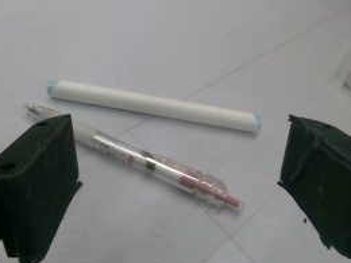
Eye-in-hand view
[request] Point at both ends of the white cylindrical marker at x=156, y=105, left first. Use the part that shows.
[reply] x=47, y=88 and x=261, y=123
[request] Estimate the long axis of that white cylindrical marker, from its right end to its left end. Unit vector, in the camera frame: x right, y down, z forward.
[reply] (-0.99, -0.17, -0.02)
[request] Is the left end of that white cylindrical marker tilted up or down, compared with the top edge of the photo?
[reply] up
